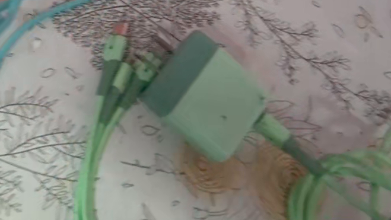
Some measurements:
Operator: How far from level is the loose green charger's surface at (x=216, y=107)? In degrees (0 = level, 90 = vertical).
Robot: 4 degrees
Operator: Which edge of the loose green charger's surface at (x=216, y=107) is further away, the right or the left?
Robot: The right edge
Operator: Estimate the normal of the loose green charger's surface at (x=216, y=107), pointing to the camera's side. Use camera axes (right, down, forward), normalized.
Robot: [0.27, 0.01, -0.96]
